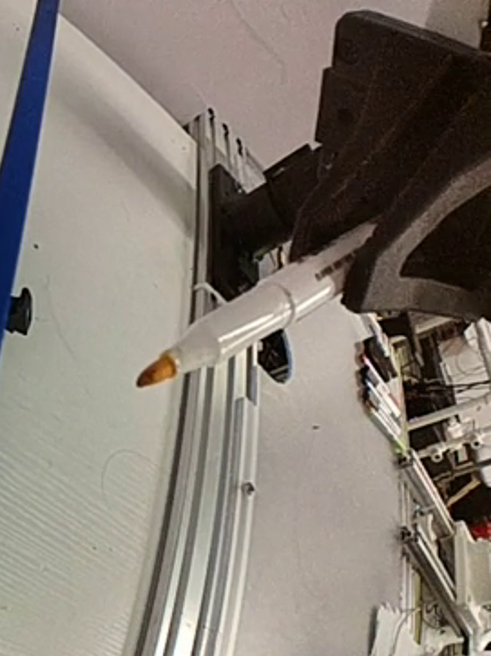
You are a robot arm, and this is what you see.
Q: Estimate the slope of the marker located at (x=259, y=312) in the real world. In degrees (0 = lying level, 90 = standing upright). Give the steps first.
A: Ends: left (x=138, y=386); right (x=379, y=233)
Axis, right to left (right, down, forward): x=-0.67, y=0.41, z=-0.62
Up: x=0.83, y=-0.38, z=-0.42
Result: 27°
